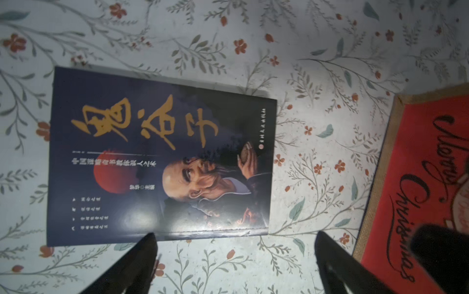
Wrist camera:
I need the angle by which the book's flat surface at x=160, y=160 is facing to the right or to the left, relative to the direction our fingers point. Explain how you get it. Normal (right, down, forward): (0.23, 0.04, -0.97)
Fingers: (0.00, -0.45, 0.89)
Result: to the right by 15 deg
